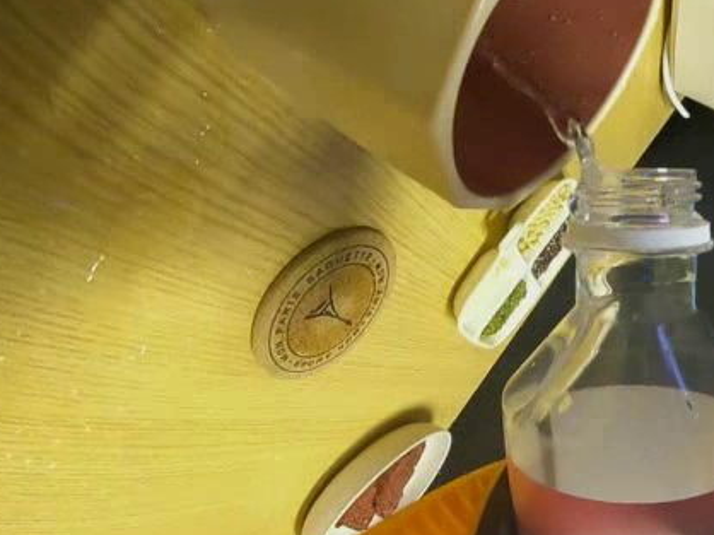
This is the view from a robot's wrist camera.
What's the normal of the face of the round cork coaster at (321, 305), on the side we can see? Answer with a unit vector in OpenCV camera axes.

[0.70, 0.41, -0.58]

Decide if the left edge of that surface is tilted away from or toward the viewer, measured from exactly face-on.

Toward the viewer.

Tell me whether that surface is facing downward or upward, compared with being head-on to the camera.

Downward.

